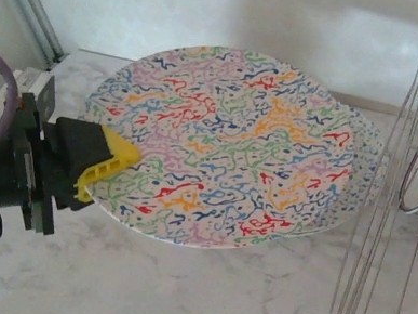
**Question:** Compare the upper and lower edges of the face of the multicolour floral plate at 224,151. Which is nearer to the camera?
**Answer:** Lower.

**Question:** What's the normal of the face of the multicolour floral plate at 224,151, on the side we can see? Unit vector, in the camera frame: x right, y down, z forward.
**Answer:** x=-0.01, y=-0.69, z=-0.72

